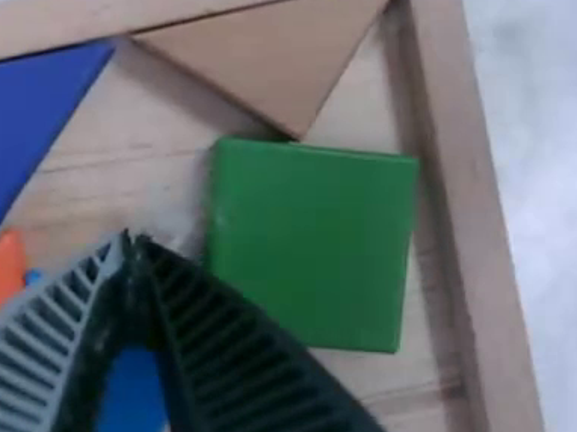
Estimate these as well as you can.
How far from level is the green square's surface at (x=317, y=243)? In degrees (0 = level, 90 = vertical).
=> 0 degrees
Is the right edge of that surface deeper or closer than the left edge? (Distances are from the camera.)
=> deeper
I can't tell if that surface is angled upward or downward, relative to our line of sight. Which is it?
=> down
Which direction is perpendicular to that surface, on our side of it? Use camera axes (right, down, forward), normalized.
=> (0.22, 0.18, -0.96)
